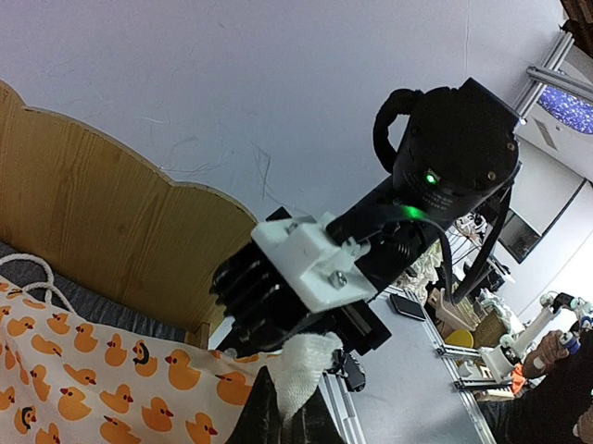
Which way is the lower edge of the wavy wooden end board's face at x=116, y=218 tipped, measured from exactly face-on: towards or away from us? away
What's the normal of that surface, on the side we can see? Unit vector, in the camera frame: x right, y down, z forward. x=0.12, y=0.55, z=-0.83
